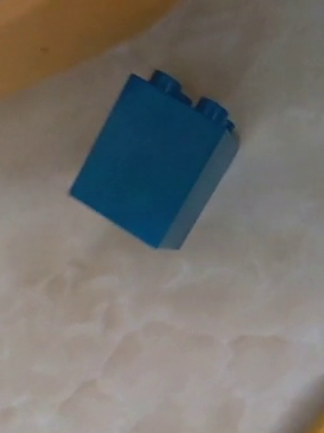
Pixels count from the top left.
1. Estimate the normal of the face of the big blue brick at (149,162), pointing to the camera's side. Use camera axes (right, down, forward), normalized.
(-0.23, -0.07, -0.97)
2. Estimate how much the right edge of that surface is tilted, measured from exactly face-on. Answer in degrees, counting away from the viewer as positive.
-15
